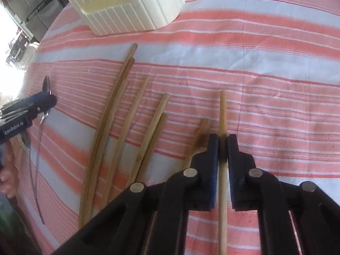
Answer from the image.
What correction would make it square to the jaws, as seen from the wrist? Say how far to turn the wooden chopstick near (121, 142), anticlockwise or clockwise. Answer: Turn it anticlockwise by 20°
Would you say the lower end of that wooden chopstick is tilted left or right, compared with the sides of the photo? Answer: Left
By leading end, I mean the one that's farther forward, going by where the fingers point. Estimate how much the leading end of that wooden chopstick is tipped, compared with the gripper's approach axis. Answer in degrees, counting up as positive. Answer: 52
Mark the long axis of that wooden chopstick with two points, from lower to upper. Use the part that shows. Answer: (103, 210) and (148, 75)
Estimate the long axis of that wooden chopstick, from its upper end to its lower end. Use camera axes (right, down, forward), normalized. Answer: (-0.35, 0.93, -0.09)
